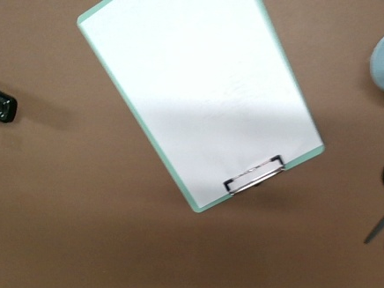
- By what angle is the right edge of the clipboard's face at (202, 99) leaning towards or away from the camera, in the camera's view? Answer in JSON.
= {"direction": "towards", "degrees": 6}
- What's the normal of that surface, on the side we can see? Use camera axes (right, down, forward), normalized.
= [-0.13, 0.21, -0.97]
